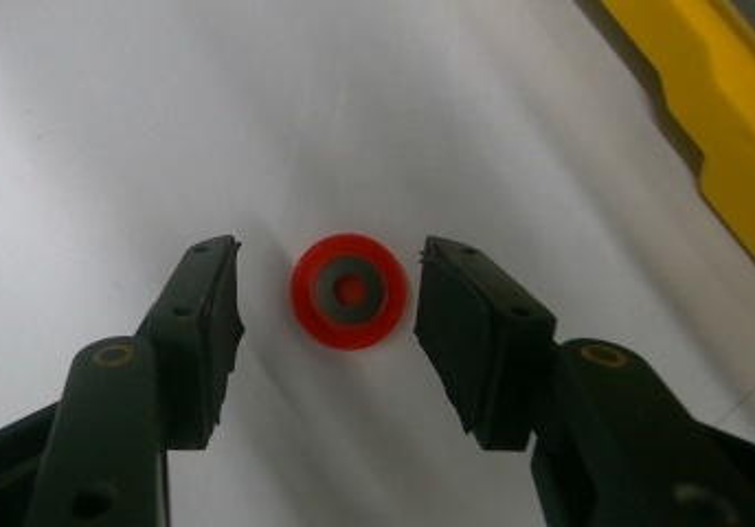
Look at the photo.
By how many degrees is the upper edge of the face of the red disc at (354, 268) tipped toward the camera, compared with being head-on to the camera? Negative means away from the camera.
-5
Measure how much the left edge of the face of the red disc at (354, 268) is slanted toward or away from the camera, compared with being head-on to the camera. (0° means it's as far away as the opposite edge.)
Toward the camera by 9°
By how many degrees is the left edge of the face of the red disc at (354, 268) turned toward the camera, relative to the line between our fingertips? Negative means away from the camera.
1
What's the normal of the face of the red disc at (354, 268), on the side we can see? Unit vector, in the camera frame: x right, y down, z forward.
x=0.20, y=-0.09, z=-0.98
